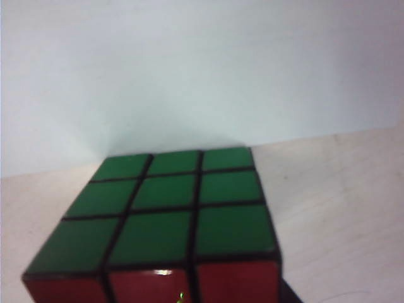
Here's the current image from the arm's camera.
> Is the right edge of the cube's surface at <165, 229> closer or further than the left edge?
closer
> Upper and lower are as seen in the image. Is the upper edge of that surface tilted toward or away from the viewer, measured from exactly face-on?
away
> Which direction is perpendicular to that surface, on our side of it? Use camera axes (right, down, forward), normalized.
[-0.14, -0.88, -0.46]
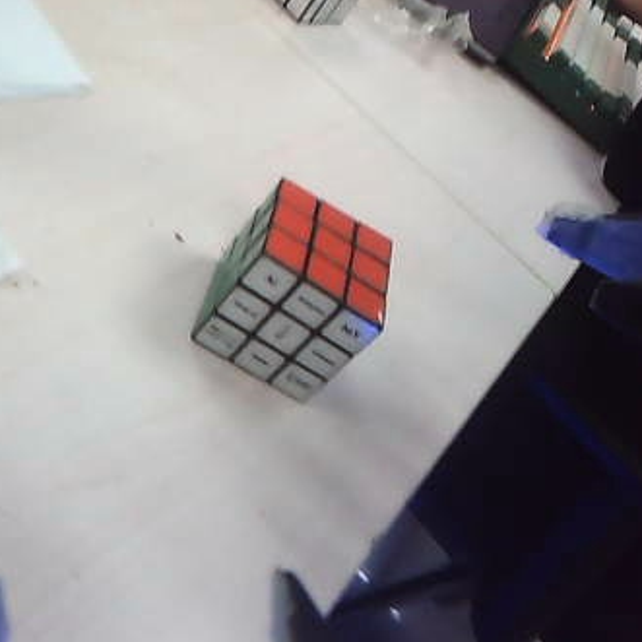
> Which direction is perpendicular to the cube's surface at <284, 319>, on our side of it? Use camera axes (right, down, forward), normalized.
[-0.13, 0.66, -0.74]
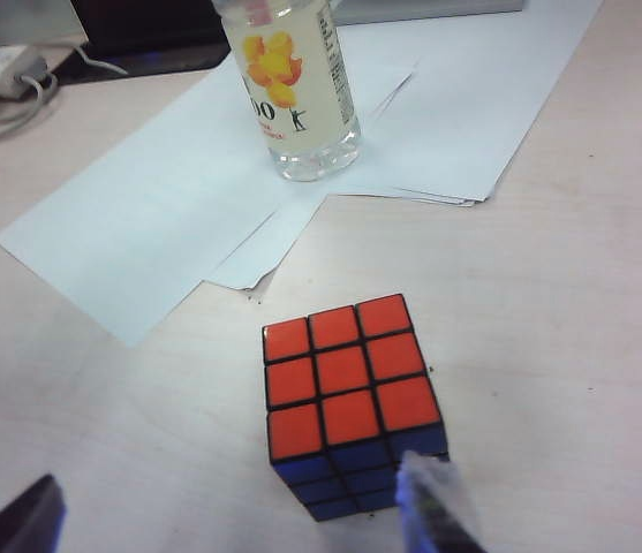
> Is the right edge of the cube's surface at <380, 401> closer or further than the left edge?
closer
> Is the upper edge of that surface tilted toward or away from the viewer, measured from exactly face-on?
away
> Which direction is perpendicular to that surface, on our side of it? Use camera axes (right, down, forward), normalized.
[-0.23, -0.66, -0.72]
